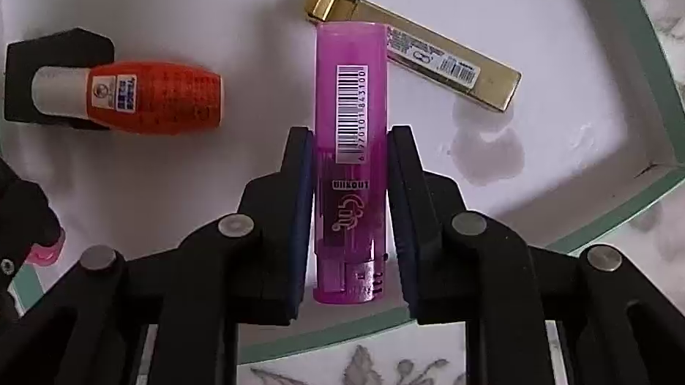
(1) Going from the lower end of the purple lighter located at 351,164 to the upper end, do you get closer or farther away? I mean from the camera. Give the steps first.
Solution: Ends: upper 351,22; lower 351,304
Axis, lower to upper (right, down, forward): [0.00, -0.98, -0.22]
Result: Closer
